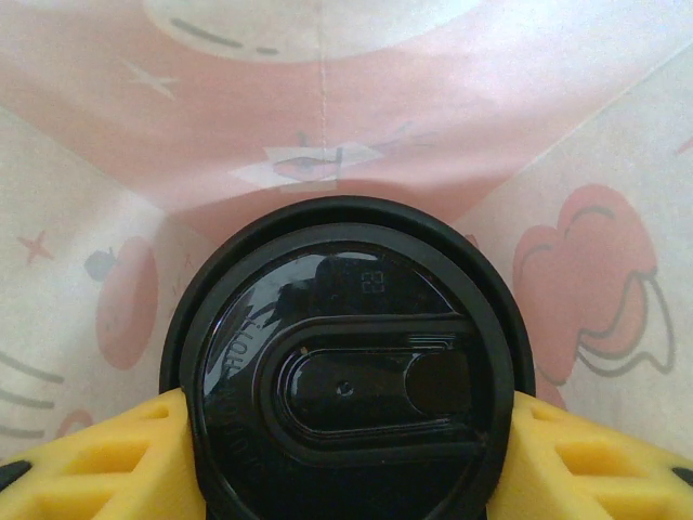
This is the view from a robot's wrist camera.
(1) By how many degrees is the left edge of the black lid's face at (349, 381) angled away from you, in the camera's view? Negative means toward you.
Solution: 2
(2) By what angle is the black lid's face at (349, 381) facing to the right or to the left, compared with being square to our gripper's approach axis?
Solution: 1 degree to the left.
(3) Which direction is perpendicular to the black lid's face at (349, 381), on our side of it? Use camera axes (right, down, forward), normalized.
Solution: x=-0.04, y=-0.15, z=-0.99
